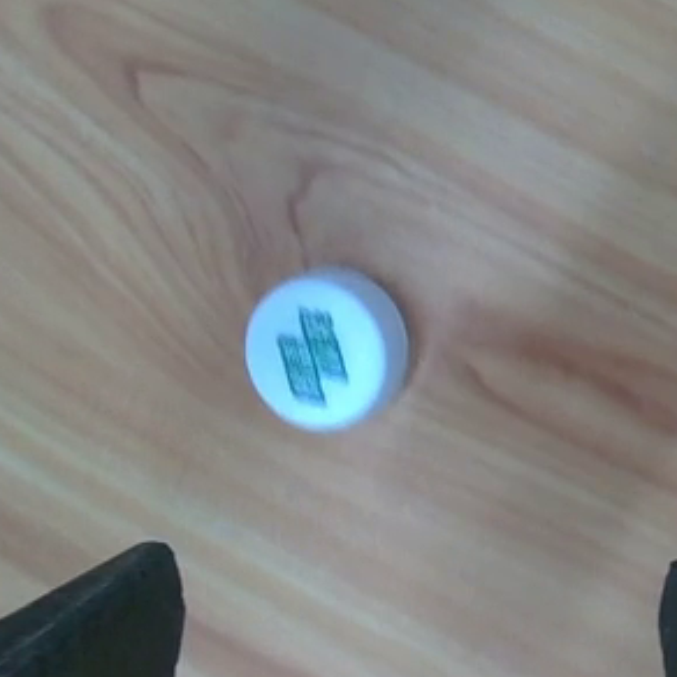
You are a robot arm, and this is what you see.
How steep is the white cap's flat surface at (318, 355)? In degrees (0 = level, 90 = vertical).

0°.

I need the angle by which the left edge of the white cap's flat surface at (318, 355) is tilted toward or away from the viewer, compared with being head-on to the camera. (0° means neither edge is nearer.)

Away by 21°.

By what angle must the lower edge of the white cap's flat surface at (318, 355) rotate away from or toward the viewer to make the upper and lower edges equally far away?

Turn it toward the viewer by 12°.

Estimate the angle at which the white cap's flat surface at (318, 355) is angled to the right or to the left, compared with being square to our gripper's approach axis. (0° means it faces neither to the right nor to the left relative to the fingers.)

Left by 15°.

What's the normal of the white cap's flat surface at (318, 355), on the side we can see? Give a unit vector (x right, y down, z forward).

x=-0.34, y=0.18, z=-0.92

